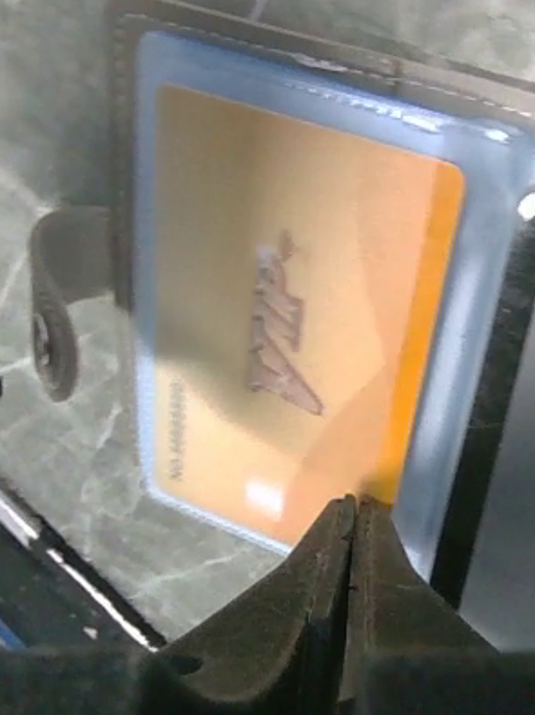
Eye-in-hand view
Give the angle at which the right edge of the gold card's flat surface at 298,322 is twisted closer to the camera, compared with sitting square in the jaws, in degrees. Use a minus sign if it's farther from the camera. 25
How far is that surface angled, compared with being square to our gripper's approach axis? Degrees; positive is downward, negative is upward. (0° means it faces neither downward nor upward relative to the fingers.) -22
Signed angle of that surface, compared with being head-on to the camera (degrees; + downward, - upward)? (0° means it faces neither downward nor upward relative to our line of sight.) 22
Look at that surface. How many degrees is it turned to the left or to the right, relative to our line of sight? 33° left
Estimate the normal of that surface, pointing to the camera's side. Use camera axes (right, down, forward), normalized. (-0.55, 0.36, -0.75)
